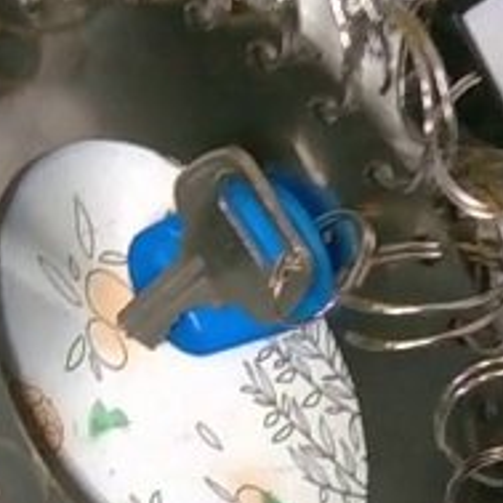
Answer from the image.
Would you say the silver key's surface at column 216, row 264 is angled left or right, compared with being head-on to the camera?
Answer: left
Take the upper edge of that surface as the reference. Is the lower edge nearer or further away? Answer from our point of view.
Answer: further away
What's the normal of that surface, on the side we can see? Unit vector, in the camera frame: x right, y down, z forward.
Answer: (-0.69, 0.30, -0.66)
